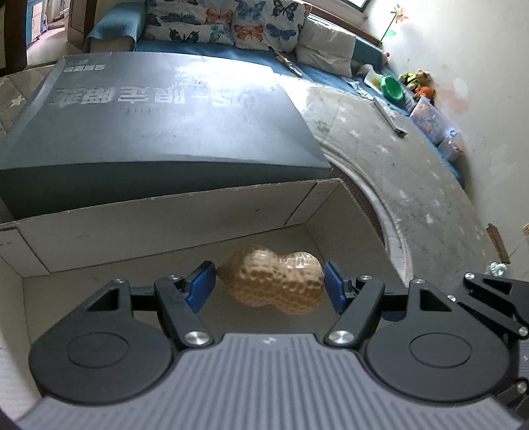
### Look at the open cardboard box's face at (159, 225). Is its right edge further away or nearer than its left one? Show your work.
Normal (right, down, forward): [0.42, 0.79, -0.45]
Result: further away

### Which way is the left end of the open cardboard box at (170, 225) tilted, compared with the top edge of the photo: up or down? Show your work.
Ends: left (20, 252); right (325, 196)
Result: down

